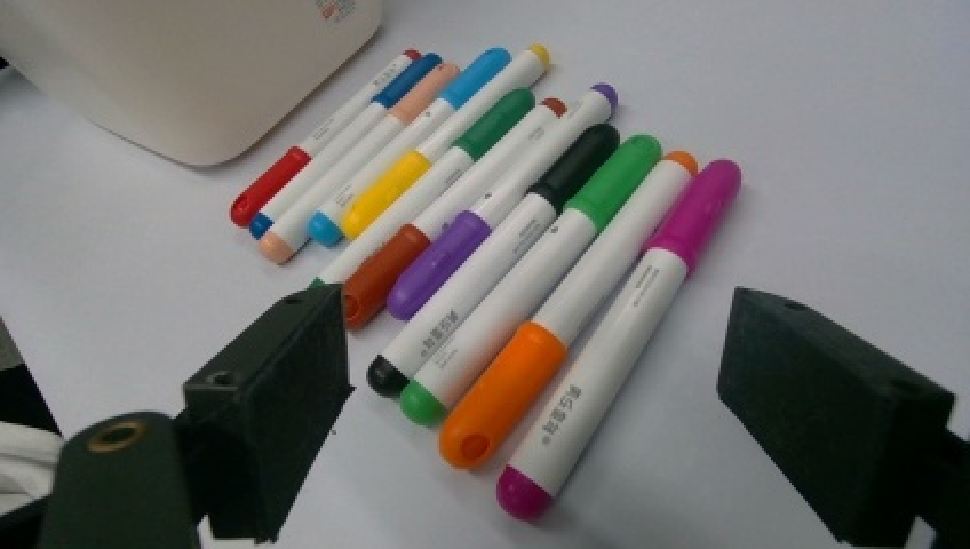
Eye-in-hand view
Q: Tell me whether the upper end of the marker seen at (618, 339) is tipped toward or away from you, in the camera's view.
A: Away.
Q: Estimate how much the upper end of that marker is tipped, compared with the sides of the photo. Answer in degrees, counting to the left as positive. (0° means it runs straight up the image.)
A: -32
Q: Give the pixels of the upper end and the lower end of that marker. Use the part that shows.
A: (729, 161) and (509, 512)
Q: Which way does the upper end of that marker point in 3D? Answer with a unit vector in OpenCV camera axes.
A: [0.58, -0.75, 0.33]
